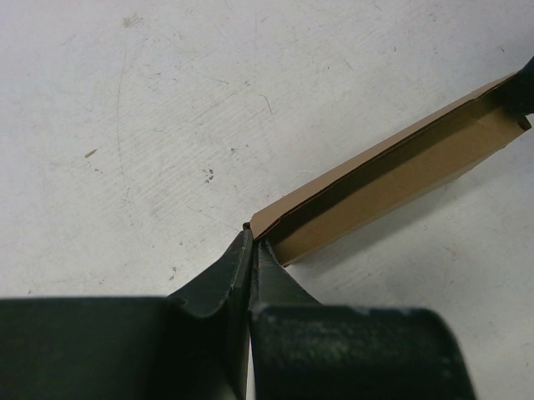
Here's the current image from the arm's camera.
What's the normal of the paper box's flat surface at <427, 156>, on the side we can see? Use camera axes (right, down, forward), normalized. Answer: (-0.06, 0.03, -1.00)
